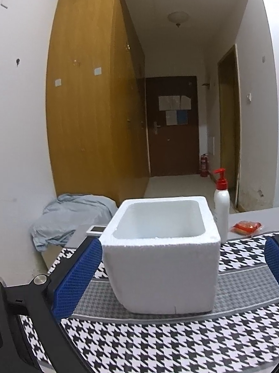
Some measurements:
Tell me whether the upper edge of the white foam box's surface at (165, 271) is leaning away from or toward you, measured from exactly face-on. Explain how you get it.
Normal (right, down, forward): [-0.18, 0.30, -0.94]
Result: toward
